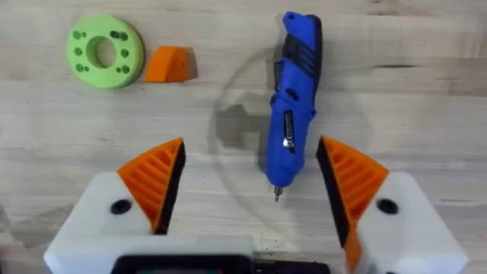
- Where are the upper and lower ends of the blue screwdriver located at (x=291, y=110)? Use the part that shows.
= (x=307, y=13) and (x=276, y=201)
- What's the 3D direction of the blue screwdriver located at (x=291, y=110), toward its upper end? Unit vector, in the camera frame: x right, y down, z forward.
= [0.14, -0.98, -0.17]
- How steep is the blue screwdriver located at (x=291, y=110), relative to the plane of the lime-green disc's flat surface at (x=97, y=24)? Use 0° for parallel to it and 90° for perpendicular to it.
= 3°
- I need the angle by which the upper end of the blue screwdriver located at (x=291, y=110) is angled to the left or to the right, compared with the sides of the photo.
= Right by 9°
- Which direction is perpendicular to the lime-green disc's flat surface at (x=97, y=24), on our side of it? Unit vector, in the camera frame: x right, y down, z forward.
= [-0.06, 0.21, -0.97]
